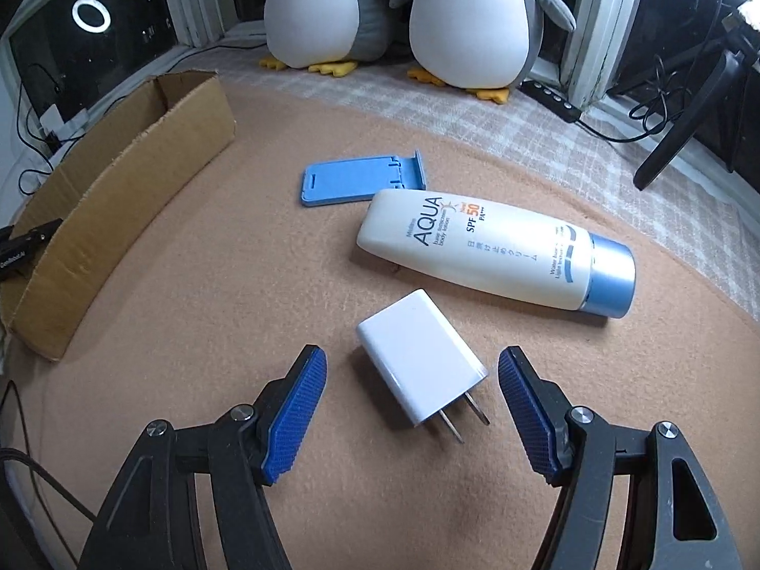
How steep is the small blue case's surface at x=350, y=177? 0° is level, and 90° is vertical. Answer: 1 deg
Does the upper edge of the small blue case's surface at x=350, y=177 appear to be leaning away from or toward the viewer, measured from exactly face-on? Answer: away from the viewer
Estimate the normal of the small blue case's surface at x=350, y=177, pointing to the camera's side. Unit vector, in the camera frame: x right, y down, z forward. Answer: (-0.06, -0.46, -0.89)
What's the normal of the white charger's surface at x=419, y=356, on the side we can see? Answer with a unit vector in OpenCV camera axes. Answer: (-0.11, -0.48, -0.87)
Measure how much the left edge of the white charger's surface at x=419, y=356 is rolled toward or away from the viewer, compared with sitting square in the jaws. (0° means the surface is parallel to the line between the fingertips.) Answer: 2 deg away from the viewer
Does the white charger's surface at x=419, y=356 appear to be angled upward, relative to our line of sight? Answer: yes
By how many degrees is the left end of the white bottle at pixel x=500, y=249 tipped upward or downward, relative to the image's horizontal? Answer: 15 deg upward
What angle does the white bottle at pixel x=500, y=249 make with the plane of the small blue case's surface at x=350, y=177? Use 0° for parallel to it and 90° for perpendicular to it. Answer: 2 deg
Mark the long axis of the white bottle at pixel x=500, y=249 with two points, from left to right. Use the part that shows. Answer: x=362, y=215 and x=635, y=289
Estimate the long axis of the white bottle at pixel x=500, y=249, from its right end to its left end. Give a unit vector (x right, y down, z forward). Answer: (-0.93, -0.27, 0.24)
